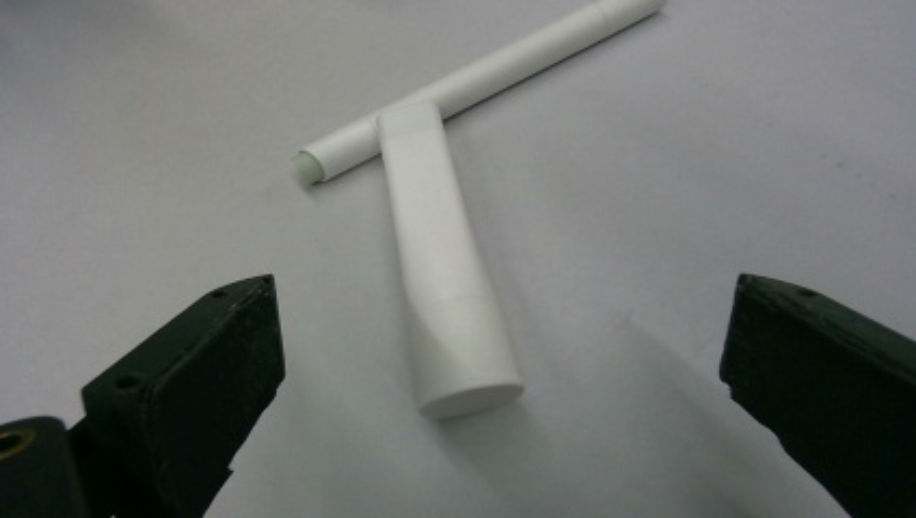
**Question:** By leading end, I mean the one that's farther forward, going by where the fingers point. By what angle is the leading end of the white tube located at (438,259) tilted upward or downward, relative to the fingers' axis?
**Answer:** Upward by 42 degrees

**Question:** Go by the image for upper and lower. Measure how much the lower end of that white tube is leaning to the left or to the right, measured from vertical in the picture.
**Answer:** To the right by 12 degrees

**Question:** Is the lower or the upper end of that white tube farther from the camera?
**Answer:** The upper end

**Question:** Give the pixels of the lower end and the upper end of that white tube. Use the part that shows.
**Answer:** (471,411) and (404,106)

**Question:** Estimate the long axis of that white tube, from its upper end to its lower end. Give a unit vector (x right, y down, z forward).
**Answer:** (0.21, 0.85, -0.49)

